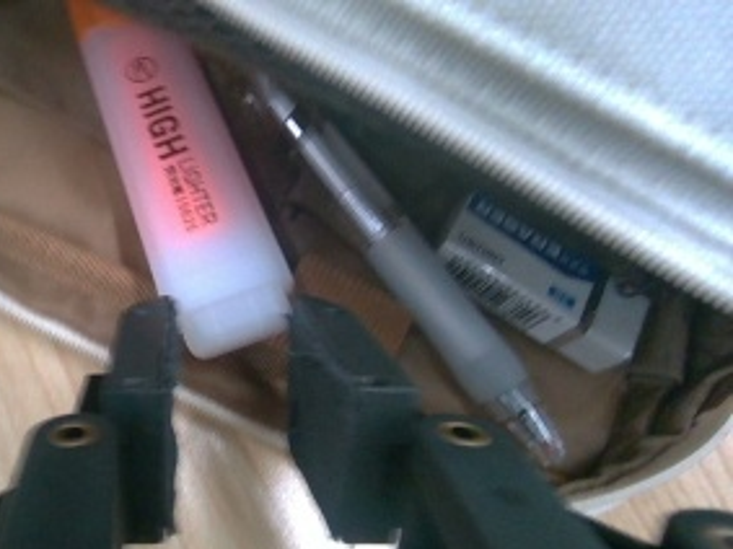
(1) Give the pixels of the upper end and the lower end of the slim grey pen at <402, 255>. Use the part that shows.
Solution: <262, 72> and <557, 461>
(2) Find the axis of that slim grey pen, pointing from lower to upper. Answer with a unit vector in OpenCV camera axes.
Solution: x=-0.56, y=-0.81, z=0.18
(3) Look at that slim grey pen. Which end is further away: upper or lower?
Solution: upper
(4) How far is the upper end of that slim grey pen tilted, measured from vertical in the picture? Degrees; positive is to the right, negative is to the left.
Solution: -37
